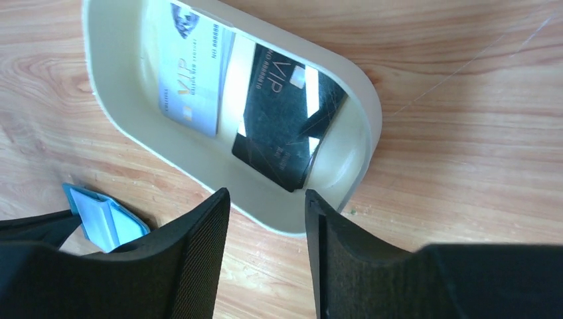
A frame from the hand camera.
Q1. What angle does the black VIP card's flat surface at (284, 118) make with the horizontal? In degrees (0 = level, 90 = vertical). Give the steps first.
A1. Normal (right, down, forward): x=-0.45, y=0.40, z=-0.79
Up: x=-0.45, y=0.41, z=-0.79
Result: 0°

